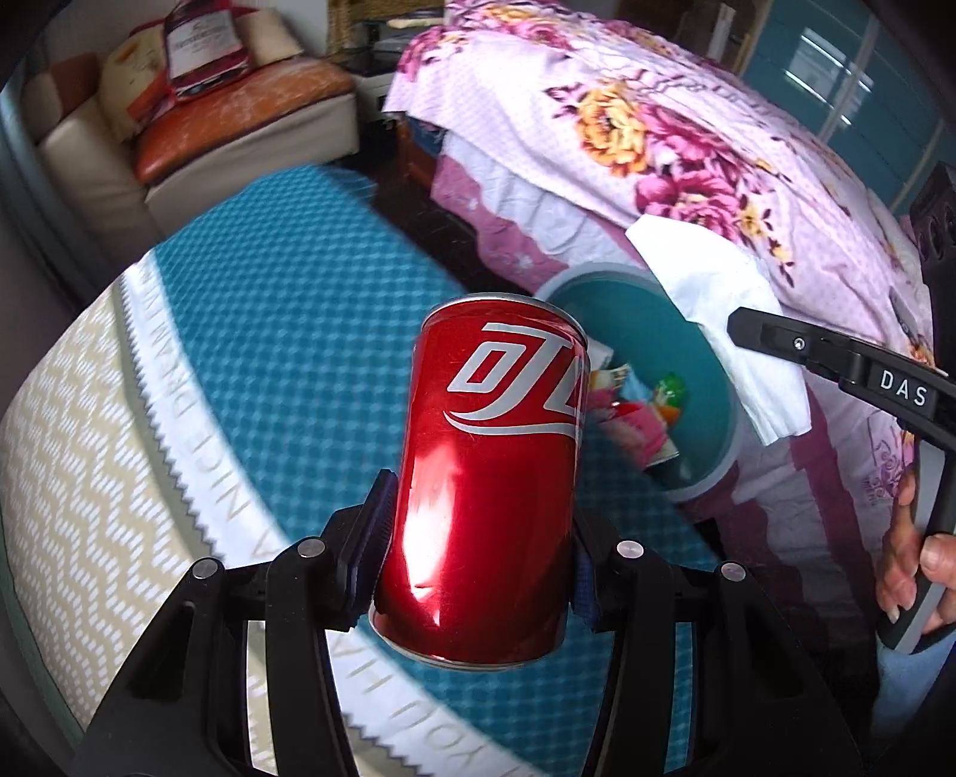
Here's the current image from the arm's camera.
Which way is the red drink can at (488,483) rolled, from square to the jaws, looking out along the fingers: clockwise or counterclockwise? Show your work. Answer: Ends: upper (508,294); lower (463,669)
Axis, lower to upper (right, down, forward): x=0.12, y=-0.95, z=0.29
Fingers: x=-0.04, y=-0.26, z=0.96
Result: CW.
